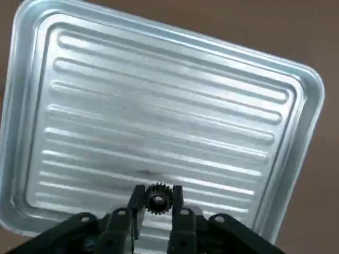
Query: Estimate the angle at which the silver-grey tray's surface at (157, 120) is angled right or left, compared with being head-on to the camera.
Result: 2 degrees right.
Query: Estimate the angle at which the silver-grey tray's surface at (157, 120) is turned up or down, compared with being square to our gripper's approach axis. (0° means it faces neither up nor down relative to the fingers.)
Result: 2 degrees down.
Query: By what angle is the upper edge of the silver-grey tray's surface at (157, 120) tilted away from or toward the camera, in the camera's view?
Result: 7 degrees toward the camera.
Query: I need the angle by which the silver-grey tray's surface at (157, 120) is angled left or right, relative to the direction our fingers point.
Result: 6 degrees right.
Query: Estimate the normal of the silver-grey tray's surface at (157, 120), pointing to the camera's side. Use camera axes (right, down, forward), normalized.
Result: [0.09, 0.15, -0.98]
